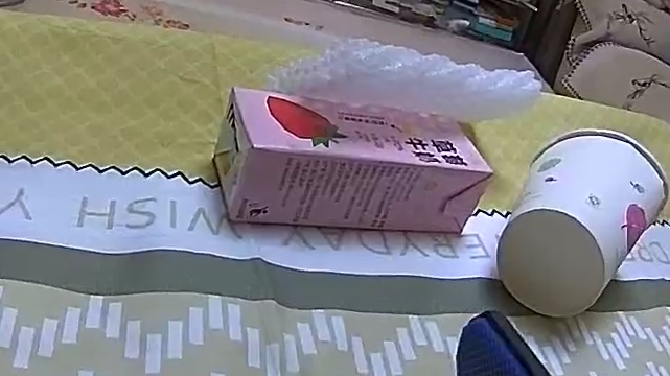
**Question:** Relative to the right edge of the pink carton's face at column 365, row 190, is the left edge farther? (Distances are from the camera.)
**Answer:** No

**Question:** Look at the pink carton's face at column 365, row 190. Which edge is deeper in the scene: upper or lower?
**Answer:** Lower

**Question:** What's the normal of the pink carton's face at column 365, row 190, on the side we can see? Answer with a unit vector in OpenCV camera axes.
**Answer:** x=0.32, y=0.58, z=-0.75

